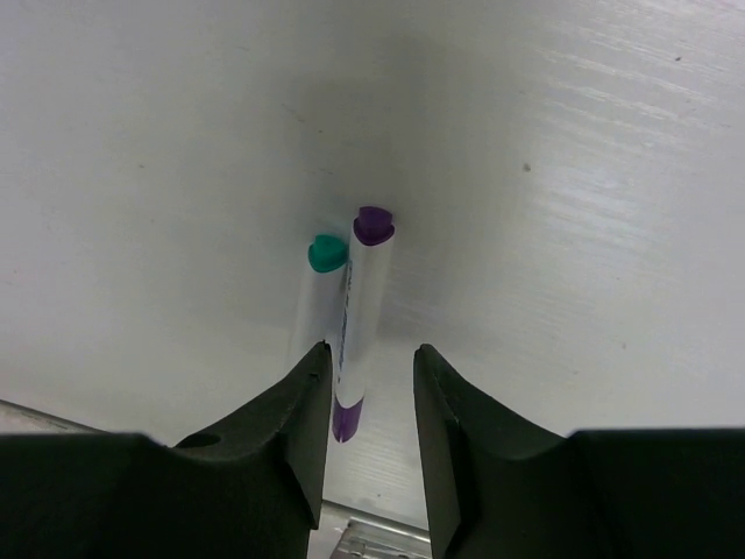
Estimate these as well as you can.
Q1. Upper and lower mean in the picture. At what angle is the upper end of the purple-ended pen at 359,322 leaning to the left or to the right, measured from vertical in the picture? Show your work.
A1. Ends: upper 377,207; lower 341,442
Result: 9° right

